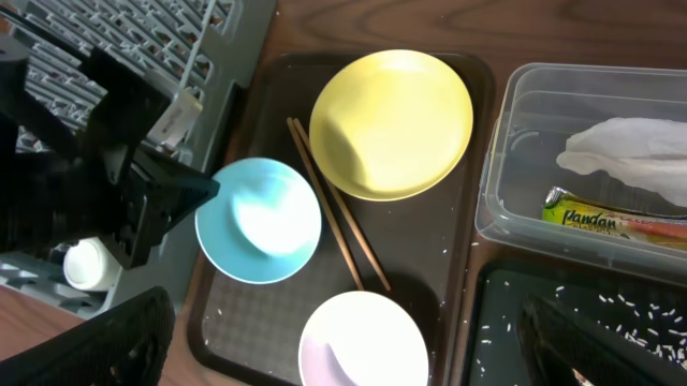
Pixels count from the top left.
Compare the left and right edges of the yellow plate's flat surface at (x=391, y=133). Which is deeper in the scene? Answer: left
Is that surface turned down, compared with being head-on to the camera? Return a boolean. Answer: false
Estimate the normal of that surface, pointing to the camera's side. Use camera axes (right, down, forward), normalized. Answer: [-0.28, -0.23, -0.93]
